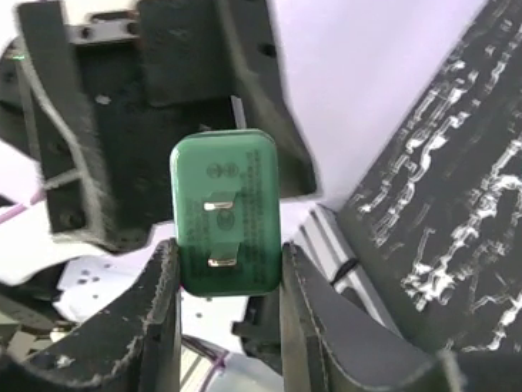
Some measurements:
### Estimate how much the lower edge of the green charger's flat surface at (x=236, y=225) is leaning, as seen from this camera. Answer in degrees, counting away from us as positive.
10

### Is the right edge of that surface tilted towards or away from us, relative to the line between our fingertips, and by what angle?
1° towards

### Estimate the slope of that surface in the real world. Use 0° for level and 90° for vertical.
74°

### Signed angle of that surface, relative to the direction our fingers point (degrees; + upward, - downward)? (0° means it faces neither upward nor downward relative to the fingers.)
44

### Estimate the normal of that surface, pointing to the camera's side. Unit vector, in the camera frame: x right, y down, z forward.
x=0.02, y=0.12, z=-0.99

